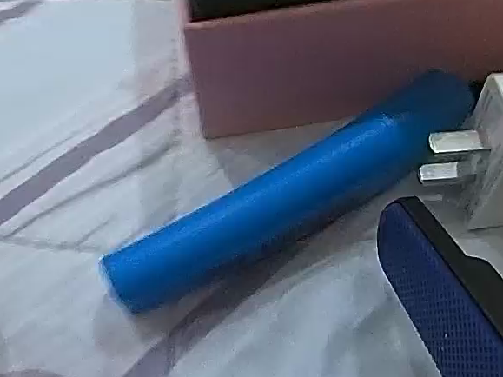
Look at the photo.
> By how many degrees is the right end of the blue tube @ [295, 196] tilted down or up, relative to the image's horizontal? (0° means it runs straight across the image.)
31° up
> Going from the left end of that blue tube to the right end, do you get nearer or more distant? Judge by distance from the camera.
more distant
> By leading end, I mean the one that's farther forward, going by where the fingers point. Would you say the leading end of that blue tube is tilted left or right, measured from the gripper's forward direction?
right
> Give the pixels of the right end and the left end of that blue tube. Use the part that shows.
[466, 82] and [113, 292]
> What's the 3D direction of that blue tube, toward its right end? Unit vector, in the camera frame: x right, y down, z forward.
(0.86, -0.48, 0.20)
